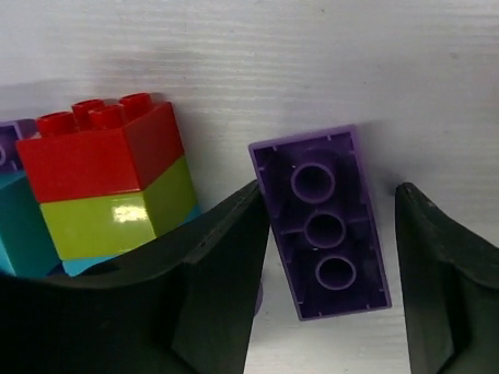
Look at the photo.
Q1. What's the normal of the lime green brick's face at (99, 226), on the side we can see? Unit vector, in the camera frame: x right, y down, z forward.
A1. [-0.20, 0.40, -0.89]

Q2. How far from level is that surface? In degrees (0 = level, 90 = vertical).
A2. 2°

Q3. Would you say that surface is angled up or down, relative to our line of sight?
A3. down

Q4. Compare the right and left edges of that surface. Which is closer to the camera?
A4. right

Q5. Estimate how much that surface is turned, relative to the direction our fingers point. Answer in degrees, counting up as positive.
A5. 33

